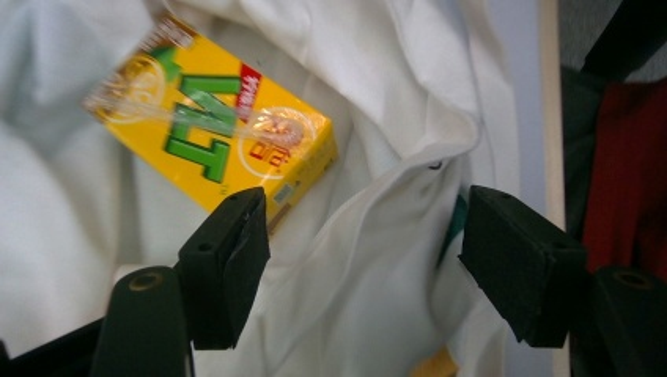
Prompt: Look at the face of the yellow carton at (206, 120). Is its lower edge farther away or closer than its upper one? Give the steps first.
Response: Normal (right, down, forward): [-0.06, -0.27, -0.96]
Result: closer

